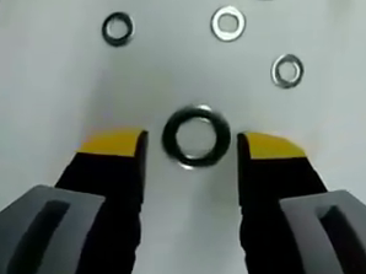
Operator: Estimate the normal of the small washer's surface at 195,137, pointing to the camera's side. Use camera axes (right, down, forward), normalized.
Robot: (-0.02, 0.21, -0.98)
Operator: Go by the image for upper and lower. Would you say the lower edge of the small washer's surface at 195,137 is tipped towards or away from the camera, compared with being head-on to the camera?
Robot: Away
